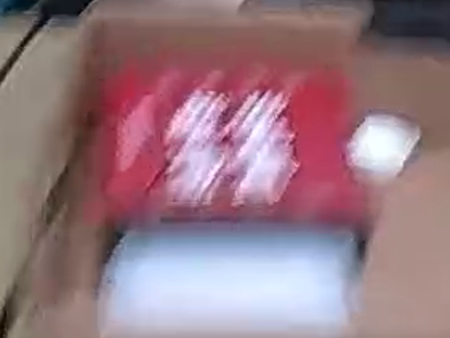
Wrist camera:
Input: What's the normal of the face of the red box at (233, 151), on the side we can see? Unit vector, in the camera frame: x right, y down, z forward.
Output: x=0.10, y=-0.80, z=-0.59
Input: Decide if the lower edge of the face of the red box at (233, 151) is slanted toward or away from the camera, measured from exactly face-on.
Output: Toward
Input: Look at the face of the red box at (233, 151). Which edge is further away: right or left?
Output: Right
